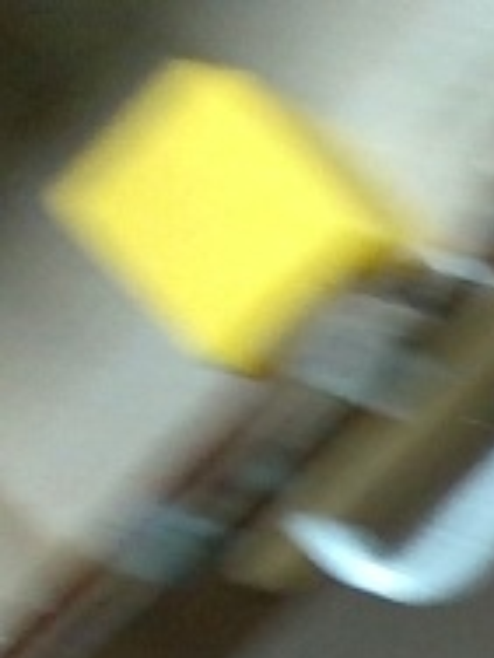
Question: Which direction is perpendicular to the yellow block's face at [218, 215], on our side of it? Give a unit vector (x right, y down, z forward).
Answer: (-0.54, -0.17, -0.82)

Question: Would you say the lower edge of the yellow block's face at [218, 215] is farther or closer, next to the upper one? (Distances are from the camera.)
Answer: Closer

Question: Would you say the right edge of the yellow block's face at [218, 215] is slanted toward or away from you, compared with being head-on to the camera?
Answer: Toward

